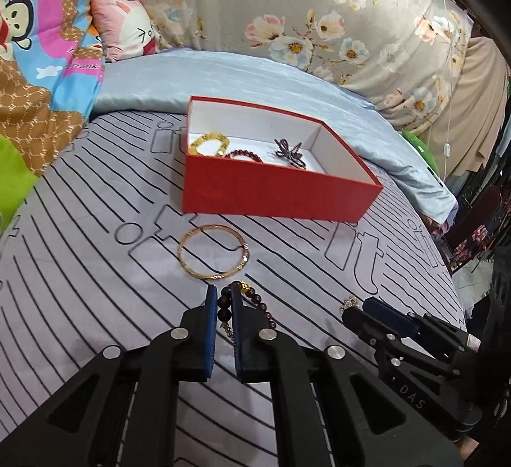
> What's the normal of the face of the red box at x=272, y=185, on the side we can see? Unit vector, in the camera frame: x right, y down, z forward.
x=0.18, y=0.80, z=-0.58
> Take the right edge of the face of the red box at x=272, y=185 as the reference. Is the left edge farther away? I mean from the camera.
no
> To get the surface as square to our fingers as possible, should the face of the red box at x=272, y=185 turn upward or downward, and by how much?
turn it up by 38 degrees
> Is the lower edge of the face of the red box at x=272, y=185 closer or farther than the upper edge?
farther
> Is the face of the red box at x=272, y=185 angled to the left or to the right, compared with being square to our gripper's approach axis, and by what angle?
right by 6 degrees
